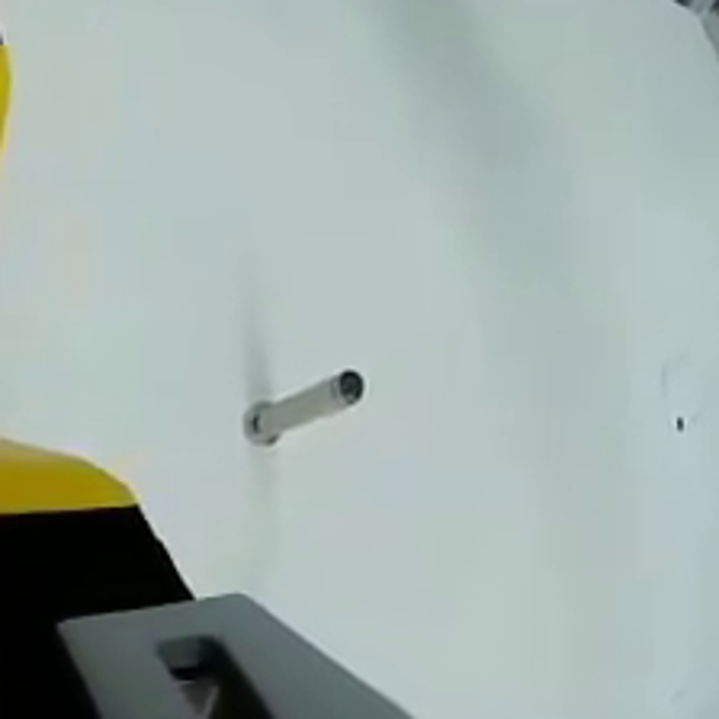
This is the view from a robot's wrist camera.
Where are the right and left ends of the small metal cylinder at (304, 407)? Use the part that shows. (363, 381) and (244, 431)
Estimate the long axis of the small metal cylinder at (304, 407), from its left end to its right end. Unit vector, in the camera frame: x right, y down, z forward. [0.61, -0.27, -0.75]
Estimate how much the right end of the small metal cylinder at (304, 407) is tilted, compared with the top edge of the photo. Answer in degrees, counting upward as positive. 23
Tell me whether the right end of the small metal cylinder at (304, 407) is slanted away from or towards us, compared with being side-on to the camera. towards
